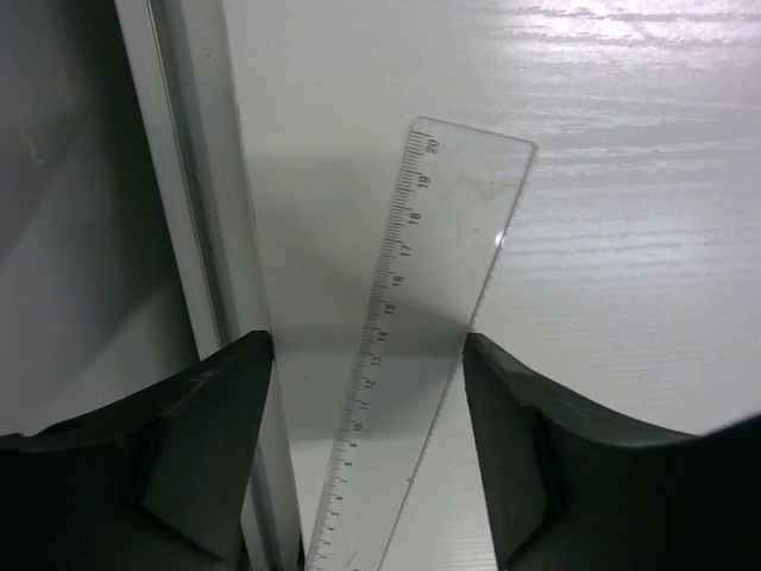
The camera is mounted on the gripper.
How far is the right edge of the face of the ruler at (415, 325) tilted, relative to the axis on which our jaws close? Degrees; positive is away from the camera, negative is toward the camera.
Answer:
3
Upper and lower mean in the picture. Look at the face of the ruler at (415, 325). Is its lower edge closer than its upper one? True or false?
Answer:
false
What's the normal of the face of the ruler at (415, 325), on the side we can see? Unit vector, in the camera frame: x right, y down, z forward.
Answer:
[0.04, 0.48, -0.88]
